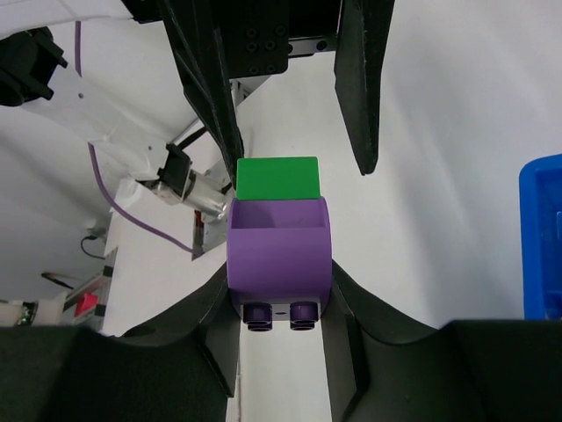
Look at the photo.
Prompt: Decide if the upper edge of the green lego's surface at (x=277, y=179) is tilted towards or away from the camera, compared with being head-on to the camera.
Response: away

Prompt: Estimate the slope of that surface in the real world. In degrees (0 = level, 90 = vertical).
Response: 43°

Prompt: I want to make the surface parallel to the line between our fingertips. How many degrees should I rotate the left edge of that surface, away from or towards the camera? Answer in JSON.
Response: {"turn": "away", "degrees": 1}

